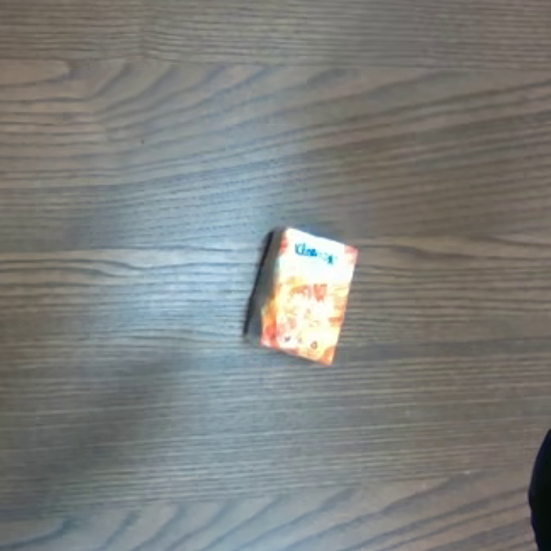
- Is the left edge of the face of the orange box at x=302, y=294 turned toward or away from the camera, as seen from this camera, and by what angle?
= toward by 21 degrees
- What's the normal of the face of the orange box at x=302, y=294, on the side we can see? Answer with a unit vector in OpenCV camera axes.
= [0.32, -0.06, -0.95]
